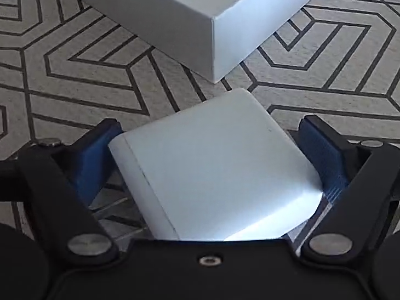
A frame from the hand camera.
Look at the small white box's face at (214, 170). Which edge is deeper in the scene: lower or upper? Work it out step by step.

Normal (right, down, forward): (-0.05, -0.56, -0.83)
Result: upper

